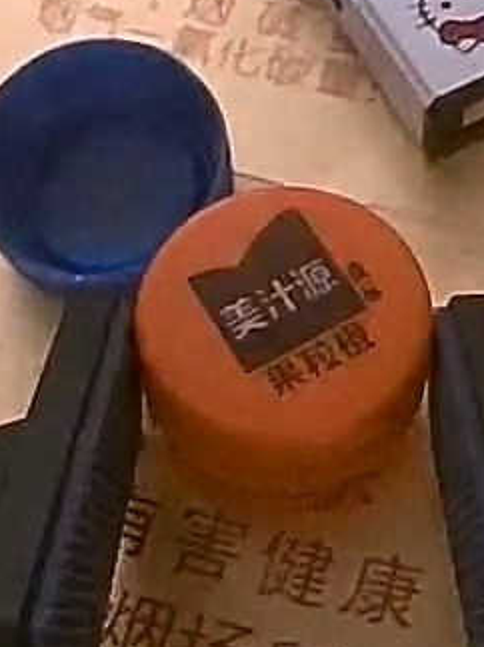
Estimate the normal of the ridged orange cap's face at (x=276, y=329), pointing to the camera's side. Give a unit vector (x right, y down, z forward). (-0.07, -0.40, -0.91)
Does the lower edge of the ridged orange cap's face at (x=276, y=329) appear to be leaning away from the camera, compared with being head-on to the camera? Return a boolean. false
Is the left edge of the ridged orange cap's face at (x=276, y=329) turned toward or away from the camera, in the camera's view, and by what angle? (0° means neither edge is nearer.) away by 3°
